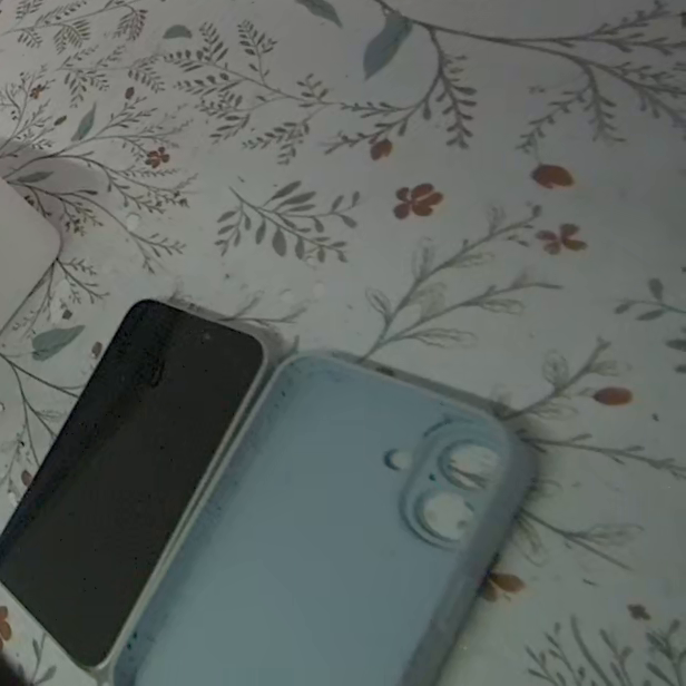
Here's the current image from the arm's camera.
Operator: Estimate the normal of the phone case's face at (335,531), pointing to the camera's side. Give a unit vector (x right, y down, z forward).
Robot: [-0.47, -0.51, -0.72]
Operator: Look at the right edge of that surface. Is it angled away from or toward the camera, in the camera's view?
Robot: toward
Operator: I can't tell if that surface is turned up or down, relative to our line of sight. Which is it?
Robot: up
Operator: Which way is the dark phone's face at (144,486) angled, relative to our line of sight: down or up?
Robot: up
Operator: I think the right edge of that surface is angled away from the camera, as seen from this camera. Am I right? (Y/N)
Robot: N
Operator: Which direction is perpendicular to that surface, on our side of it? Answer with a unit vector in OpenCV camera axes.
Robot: [-0.46, -0.47, -0.75]
